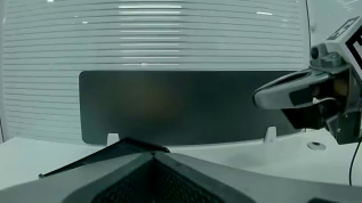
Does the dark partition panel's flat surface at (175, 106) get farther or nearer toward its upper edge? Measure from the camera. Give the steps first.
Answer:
Normal (right, down, forward): (0.18, 0.23, -0.96)
Result: nearer
